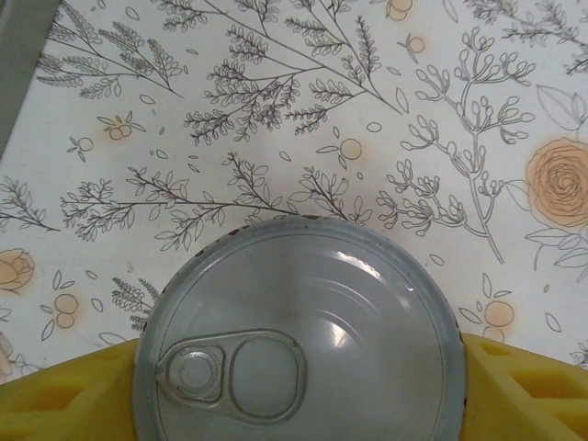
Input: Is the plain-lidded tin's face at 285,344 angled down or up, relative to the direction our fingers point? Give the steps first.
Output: Normal (right, down, forward): [0.05, -0.08, -1.00]
Fingers: [0.00, -0.42, 0.91]
Result: up
